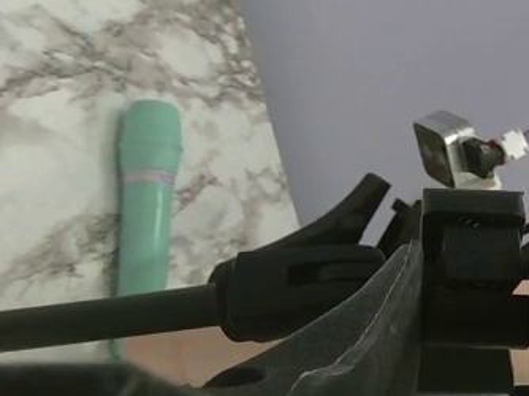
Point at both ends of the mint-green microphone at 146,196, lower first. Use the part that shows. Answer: 144,293 and 149,99
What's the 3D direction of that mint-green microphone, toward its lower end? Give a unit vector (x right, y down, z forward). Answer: [0.01, 0.99, -0.17]
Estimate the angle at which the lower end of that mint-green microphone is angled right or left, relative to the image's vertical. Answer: left by 2°
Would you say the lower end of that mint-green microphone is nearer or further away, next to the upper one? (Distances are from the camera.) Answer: nearer
